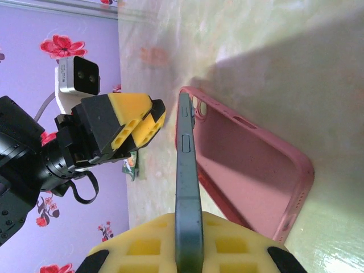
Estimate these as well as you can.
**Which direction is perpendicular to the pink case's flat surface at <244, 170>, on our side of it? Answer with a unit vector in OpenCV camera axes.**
(-0.91, 0.07, -0.41)

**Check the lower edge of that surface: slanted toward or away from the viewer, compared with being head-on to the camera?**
Away

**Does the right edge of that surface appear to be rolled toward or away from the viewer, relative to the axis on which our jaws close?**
Toward

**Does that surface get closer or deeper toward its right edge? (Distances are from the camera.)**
Closer

